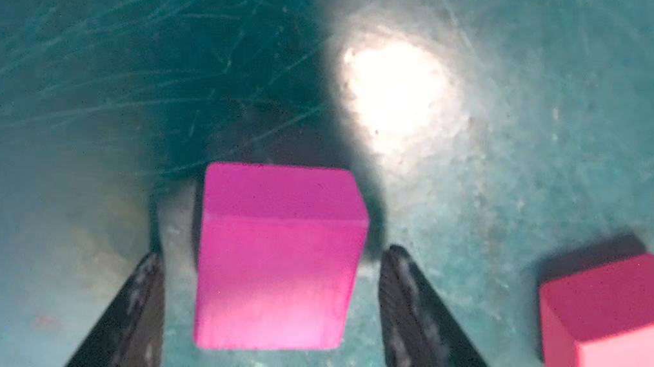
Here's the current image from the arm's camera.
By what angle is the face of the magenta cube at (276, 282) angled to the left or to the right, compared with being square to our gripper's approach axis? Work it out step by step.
Normal (right, down, forward): (0.18, 0.59, -0.79)
Fingers: (-0.10, -0.72, 0.69)
Result: Right by 4 degrees.
